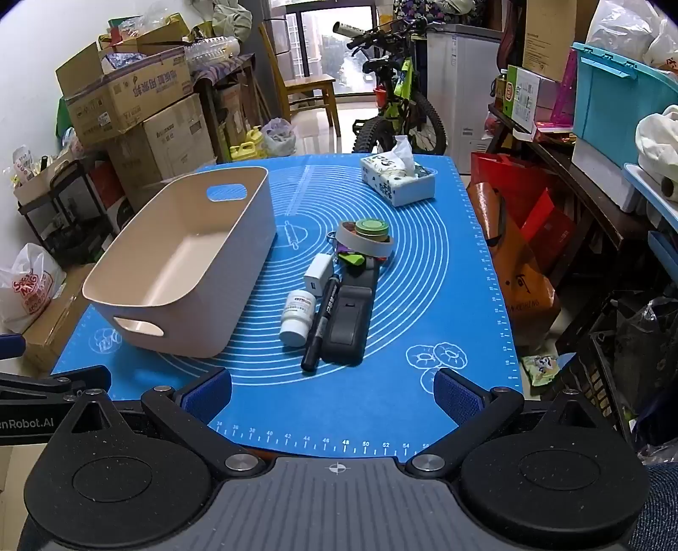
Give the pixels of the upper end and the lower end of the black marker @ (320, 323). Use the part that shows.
(336, 275) and (305, 370)
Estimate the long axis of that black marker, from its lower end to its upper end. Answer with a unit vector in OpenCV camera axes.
(0.22, -0.69, 0.69)
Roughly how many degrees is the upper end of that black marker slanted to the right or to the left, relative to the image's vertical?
18° right
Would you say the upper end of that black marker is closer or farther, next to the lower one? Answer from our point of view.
farther
